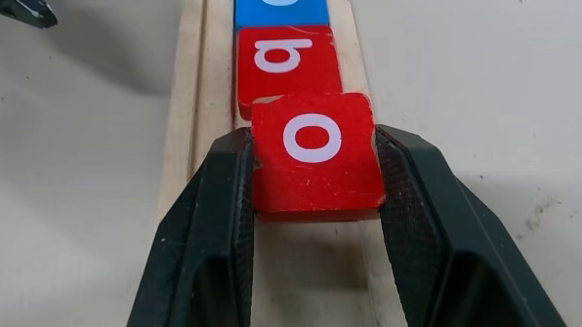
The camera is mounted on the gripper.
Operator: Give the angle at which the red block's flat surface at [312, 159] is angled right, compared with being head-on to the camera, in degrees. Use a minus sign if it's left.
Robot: 3
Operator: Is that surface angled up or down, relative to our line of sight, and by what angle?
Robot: 27° up
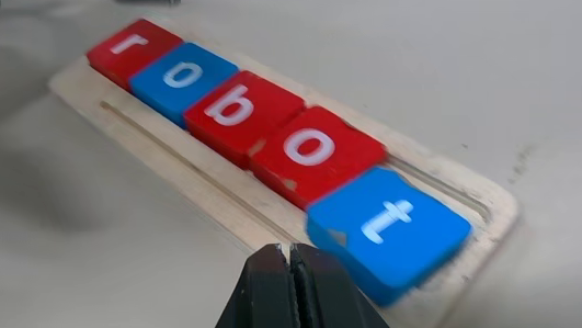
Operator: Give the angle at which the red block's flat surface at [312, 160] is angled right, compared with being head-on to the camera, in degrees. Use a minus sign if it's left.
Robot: 0
